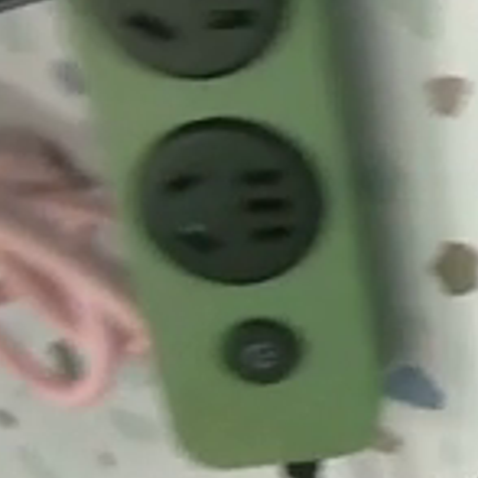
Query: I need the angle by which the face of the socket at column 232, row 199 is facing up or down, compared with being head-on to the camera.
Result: Down by 25 degrees
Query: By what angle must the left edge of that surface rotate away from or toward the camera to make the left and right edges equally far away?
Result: Turn it toward the camera by 5 degrees
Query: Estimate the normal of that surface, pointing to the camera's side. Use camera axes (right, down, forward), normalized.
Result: x=-0.07, y=0.45, z=-0.89
